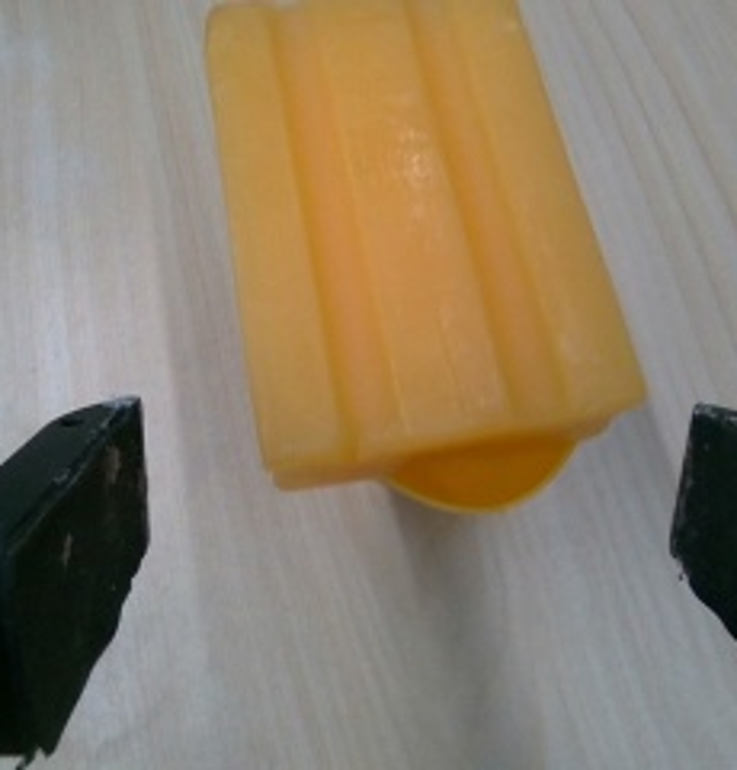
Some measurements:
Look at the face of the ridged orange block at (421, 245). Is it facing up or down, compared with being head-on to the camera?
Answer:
up
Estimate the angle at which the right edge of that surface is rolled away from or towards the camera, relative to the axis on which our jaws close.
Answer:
towards by 2°
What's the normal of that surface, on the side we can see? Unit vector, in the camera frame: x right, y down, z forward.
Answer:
[0.01, -0.30, -0.95]
